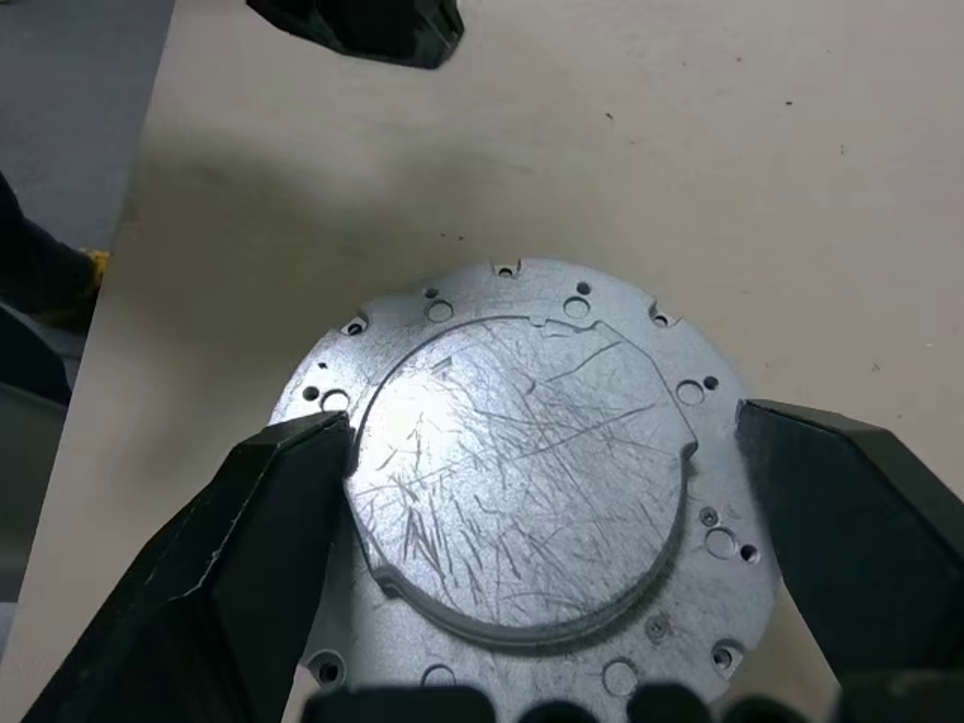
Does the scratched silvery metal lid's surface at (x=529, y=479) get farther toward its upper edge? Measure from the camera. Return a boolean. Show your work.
Normal (right, down, forward): (-0.03, -0.52, -0.85)
Result: true
